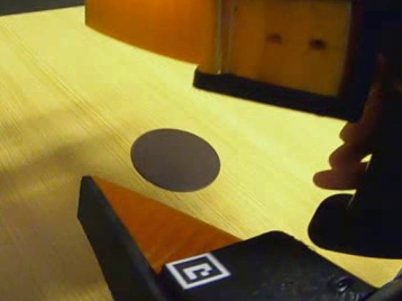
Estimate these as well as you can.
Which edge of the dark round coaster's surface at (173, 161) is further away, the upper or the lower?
The upper edge

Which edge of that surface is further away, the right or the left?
The right edge

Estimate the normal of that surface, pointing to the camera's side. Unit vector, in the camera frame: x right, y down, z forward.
[0.37, -0.67, -0.64]

